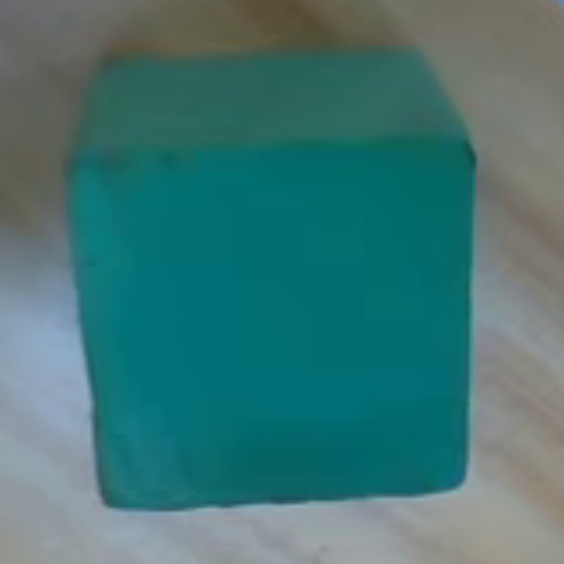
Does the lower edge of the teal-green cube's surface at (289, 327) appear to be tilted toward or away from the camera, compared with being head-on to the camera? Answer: away from the camera
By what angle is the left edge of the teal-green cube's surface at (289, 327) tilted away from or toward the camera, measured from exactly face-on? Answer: toward the camera by 3°
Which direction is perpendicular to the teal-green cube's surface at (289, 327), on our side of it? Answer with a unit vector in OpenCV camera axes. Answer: [0.04, 0.35, -0.94]
